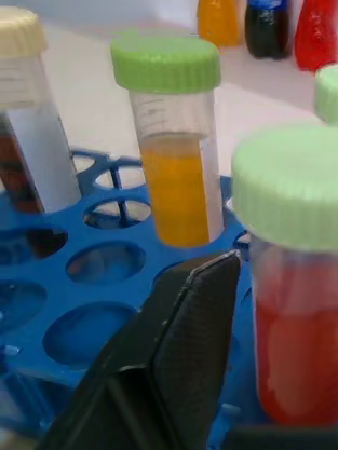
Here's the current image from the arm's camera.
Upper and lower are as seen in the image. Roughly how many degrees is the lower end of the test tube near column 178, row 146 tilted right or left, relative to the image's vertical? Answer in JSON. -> {"direction": "right", "degrees": 8}
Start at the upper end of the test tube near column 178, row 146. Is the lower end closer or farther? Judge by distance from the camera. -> Farther
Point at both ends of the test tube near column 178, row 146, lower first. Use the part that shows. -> column 193, row 246 and column 162, row 33
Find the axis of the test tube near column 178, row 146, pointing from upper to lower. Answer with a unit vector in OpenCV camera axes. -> (0.13, 0.78, 0.61)
